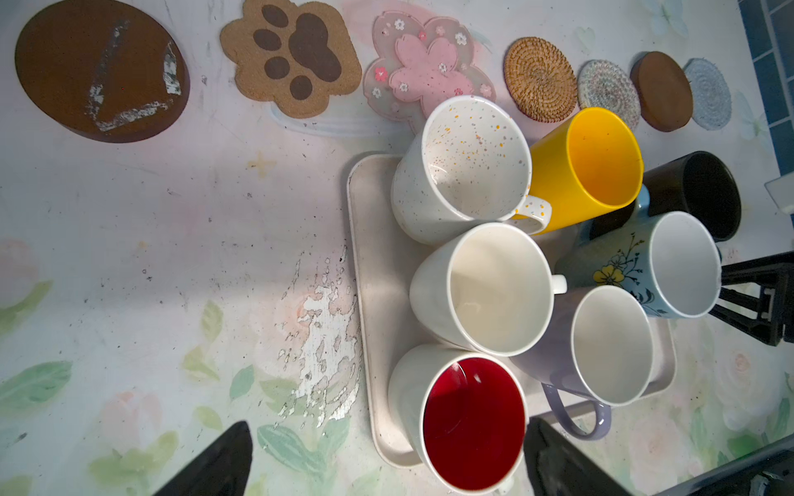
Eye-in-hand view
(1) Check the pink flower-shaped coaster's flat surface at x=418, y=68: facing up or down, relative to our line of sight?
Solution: Up.
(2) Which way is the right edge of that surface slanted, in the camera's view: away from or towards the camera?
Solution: Away.
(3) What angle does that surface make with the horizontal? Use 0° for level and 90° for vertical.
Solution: 0°.
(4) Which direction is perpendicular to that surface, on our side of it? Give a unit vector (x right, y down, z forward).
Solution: (0.28, -0.17, -0.94)
